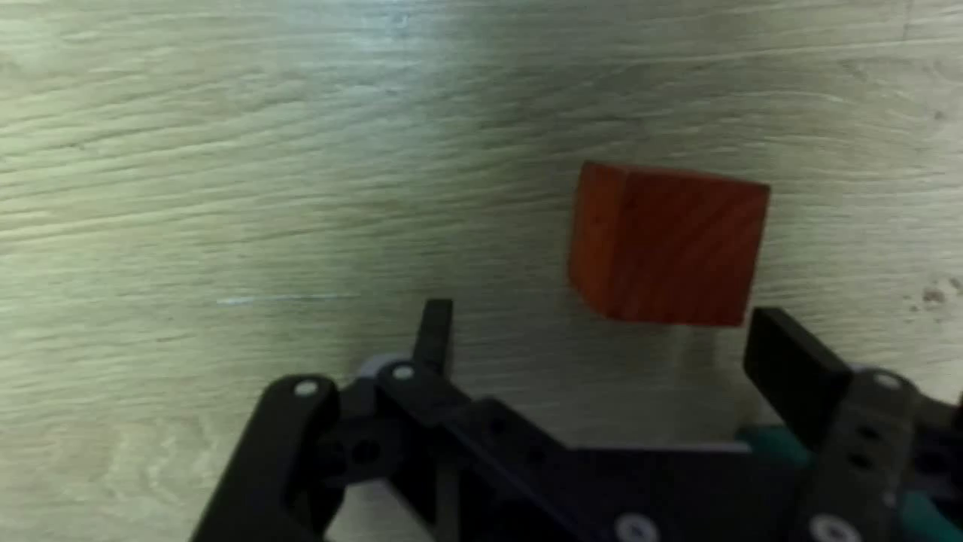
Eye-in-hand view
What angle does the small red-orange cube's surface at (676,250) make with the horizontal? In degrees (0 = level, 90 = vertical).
4°.
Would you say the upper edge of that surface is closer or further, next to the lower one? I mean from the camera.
Closer.
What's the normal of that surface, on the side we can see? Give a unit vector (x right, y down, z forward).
x=0.02, y=0.21, z=-0.98
